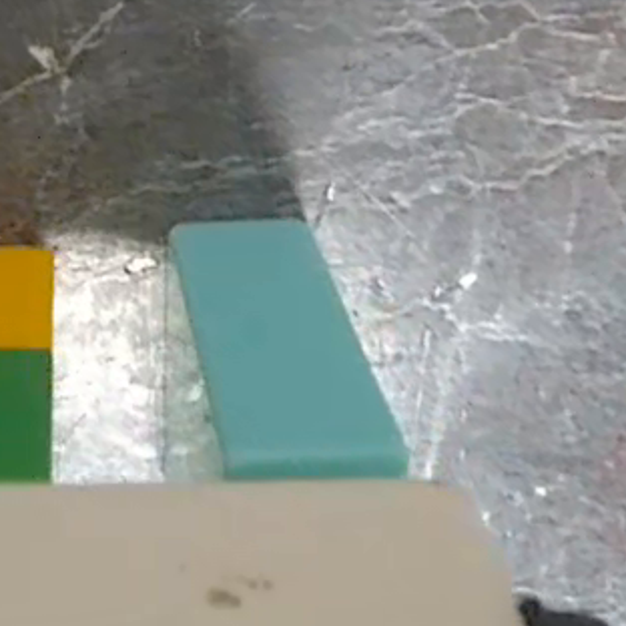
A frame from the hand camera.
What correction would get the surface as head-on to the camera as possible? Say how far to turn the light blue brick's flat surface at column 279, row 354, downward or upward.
Turn it 56 deg downward
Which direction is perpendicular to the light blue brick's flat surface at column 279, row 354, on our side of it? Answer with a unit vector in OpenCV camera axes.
(0.06, -0.85, -0.53)
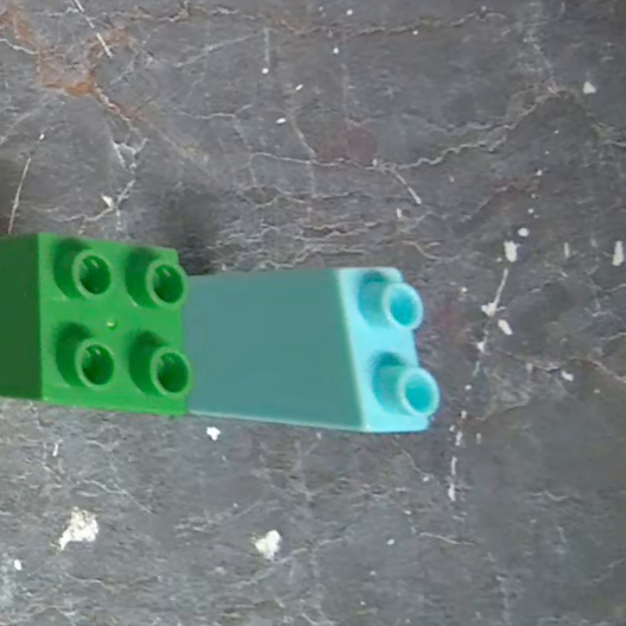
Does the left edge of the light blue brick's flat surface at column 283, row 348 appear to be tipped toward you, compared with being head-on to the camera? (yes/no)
No
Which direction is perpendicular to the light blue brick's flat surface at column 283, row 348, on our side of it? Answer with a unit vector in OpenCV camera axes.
(-0.56, 0.06, -0.83)
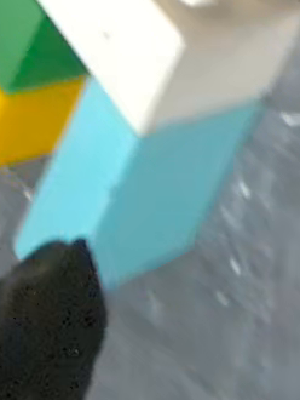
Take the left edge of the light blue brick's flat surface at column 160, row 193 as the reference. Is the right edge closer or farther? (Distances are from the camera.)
Farther
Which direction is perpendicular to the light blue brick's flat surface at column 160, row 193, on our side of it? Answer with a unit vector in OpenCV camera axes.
(0.58, 0.69, -0.44)
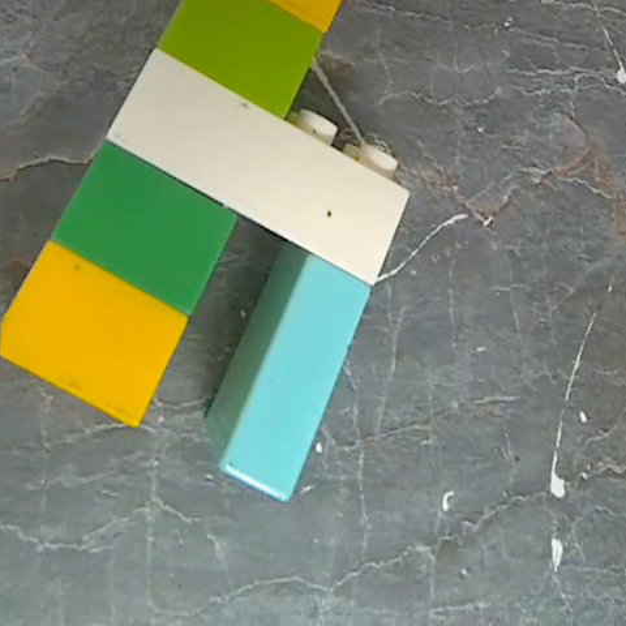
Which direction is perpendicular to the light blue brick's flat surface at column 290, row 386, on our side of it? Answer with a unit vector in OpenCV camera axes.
(0.20, 0.15, -0.97)
